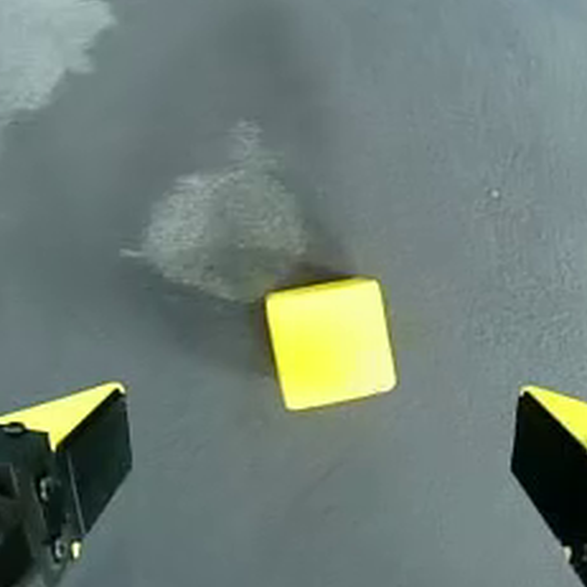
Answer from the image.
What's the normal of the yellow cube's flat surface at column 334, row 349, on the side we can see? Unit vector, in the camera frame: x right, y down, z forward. x=0.01, y=0.04, z=-1.00
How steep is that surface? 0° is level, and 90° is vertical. 3 deg.
